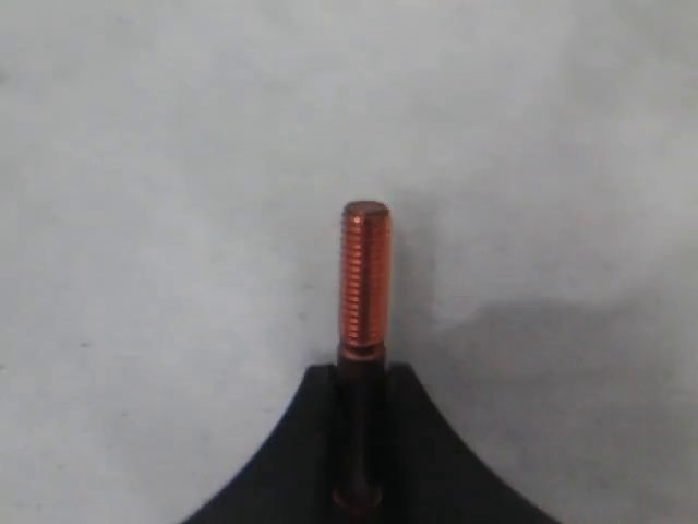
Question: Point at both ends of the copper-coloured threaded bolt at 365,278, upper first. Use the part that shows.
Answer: 369,201 and 360,358

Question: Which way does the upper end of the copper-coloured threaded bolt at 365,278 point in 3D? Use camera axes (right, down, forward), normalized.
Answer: (0.05, -0.96, -0.27)

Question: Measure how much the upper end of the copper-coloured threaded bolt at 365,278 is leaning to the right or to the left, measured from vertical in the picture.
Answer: 3° to the right.

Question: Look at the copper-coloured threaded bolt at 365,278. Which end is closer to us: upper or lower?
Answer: The upper end.

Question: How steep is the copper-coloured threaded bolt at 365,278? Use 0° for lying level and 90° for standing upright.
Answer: 10°.

